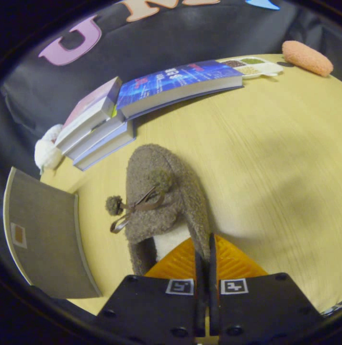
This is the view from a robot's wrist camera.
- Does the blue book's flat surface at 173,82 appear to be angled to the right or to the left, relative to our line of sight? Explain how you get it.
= Normal (right, down, forward): [-0.29, -0.45, -0.84]
Result: to the left
